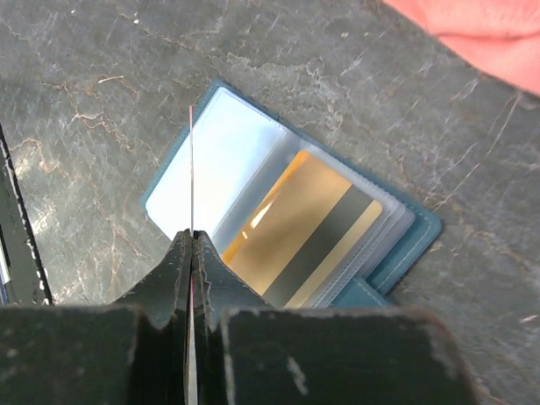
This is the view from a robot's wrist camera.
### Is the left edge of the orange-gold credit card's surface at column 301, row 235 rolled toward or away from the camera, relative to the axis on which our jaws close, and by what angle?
41° away from the camera

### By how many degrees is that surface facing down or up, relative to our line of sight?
9° up

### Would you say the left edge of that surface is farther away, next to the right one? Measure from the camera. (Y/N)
Y

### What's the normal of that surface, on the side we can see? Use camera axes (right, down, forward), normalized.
x=-0.51, y=-0.21, z=-0.83

